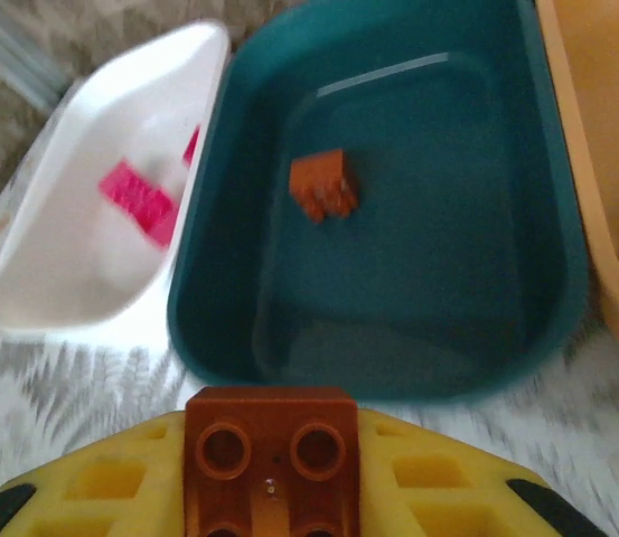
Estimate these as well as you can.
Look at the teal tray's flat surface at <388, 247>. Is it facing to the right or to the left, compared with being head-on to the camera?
Left
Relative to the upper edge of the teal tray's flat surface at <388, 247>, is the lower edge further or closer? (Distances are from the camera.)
Closer
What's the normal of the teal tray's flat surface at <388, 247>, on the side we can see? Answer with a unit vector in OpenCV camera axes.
x=-0.38, y=-0.44, z=-0.81
